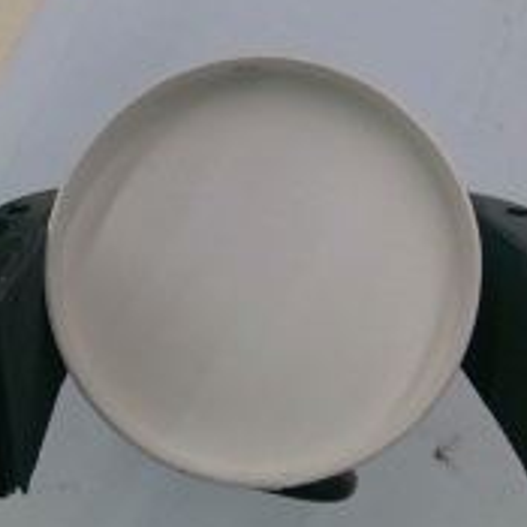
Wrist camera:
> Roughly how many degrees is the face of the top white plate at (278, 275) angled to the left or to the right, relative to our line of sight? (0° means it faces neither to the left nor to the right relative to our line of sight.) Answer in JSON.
{"direction": "right", "degrees": 4}
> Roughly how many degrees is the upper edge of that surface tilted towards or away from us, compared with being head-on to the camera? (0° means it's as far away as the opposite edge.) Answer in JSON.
{"direction": "away", "degrees": 4}
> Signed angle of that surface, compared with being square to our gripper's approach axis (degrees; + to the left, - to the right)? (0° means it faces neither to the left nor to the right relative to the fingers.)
2
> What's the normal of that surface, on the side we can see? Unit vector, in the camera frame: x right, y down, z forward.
[0.05, -0.08, -1.00]
